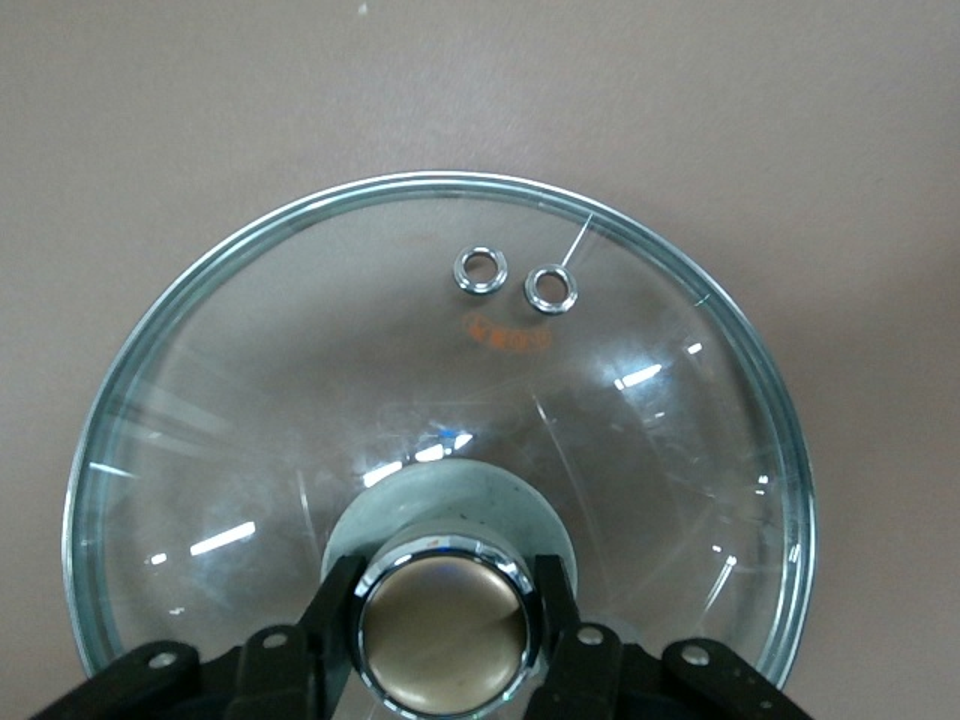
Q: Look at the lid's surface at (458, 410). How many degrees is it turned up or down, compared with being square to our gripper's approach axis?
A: Down by 4°.
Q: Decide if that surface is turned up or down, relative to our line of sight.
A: Down.
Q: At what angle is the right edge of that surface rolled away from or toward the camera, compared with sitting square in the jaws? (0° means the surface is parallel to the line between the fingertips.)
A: Away by 2°.
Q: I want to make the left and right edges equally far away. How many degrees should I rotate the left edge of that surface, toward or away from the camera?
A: 0°.
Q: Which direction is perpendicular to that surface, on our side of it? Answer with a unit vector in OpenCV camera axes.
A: [0.03, 0.14, -0.99]
